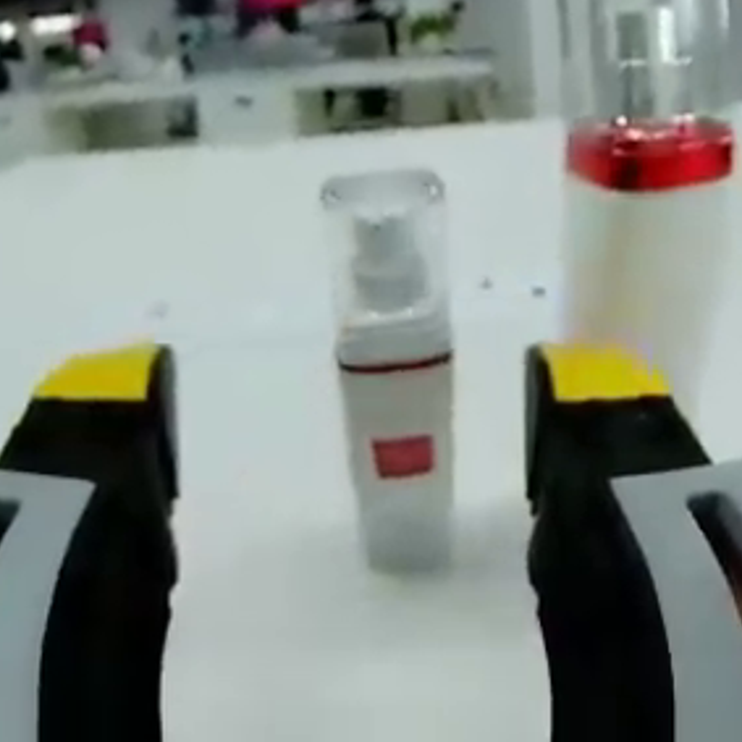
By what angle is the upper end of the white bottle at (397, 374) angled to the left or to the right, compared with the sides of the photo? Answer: Left by 3°.
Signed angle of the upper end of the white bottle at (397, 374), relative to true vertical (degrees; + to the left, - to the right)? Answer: 0
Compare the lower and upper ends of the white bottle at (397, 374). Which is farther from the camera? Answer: Lower.
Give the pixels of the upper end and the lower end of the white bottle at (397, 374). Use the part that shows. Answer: (383, 173) and (407, 572)
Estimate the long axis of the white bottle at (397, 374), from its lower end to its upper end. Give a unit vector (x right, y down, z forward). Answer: (-0.07, -0.89, -0.46)
